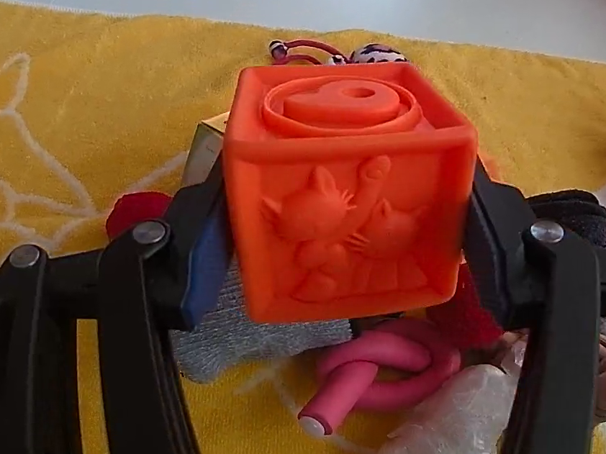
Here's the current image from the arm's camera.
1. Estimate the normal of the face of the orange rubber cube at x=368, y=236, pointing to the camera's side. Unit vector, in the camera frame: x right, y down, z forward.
[0.06, 0.59, -0.81]
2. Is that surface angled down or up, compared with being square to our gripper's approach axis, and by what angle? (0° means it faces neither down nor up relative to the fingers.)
4 deg up
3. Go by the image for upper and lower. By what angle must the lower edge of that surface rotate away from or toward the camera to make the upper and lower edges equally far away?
turn it 38 deg toward the camera
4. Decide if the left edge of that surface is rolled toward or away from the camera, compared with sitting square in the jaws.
toward the camera
